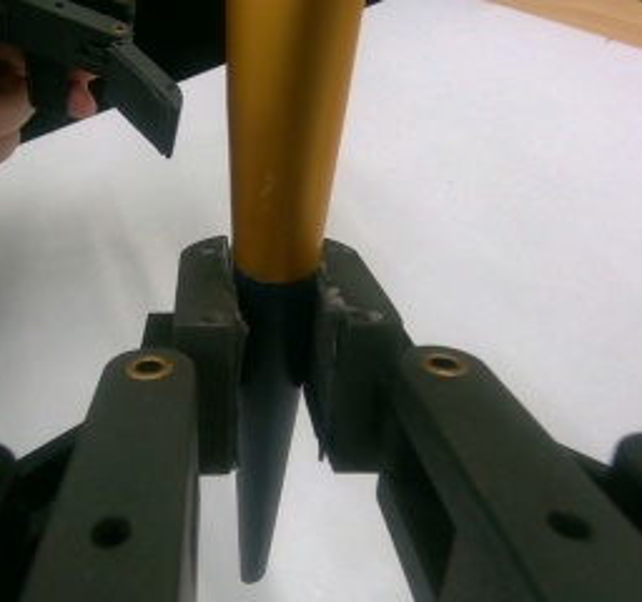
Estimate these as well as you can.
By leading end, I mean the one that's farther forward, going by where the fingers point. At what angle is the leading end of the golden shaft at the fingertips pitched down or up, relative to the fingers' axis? 65 deg down
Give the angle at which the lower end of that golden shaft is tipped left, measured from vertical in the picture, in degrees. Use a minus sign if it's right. 2
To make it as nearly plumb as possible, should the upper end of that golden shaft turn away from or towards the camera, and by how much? Turn it 3 deg towards the camera
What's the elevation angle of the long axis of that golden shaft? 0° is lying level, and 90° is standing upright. 78 deg
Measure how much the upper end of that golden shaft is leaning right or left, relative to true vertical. 11 deg right
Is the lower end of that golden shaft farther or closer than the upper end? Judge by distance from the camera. Farther
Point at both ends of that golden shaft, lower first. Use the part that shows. (277, 282) and (288, 1)
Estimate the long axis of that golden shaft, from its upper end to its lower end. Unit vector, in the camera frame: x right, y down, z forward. [-0.08, 0.73, 0.68]
